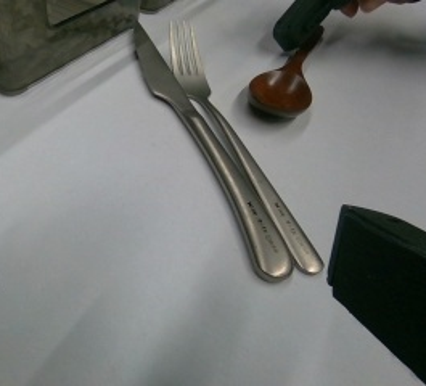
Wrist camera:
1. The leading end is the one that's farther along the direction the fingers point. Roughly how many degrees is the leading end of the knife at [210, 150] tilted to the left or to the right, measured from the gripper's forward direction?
21 degrees left.
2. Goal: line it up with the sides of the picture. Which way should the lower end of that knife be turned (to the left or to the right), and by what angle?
Turn it 33 degrees left.
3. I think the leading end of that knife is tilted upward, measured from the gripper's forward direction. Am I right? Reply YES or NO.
YES
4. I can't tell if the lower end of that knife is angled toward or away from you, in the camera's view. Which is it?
Toward.
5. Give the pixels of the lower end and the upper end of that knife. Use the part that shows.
[290, 274] and [130, 28]
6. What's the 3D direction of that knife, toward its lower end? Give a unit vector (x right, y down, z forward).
[0.43, 0.74, -0.51]
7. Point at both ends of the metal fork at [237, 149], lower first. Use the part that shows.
[317, 273] and [161, 30]
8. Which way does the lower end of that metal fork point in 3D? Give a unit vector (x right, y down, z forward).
[0.38, 0.75, -0.54]
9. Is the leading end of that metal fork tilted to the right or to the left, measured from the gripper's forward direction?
Left.
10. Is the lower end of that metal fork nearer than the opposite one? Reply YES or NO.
YES
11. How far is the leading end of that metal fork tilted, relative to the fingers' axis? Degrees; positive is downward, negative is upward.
-33
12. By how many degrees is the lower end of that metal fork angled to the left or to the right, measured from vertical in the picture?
33 degrees right.
